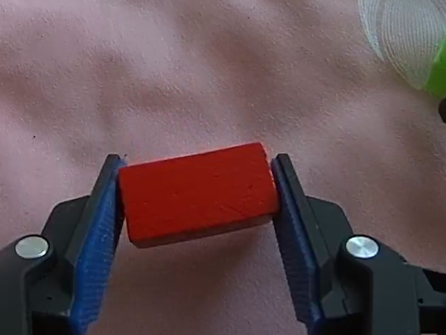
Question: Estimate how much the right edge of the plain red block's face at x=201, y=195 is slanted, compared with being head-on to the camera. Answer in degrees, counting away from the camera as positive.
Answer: 0

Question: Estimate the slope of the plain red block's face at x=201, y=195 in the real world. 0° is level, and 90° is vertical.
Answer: 5°

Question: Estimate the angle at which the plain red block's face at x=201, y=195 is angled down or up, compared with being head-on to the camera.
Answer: up by 10°

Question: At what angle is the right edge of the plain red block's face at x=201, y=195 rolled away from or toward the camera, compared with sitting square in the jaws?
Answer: toward by 1°

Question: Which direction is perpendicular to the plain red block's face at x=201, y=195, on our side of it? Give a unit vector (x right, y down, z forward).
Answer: x=0.05, y=-0.24, z=-0.97

